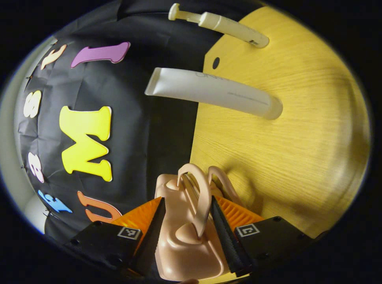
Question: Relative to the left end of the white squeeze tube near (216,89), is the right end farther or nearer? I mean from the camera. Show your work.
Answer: Ends: right (281,113); left (147,78)
Axis, left to right (right, down, forward): [0.97, 0.14, 0.21]
Result: farther

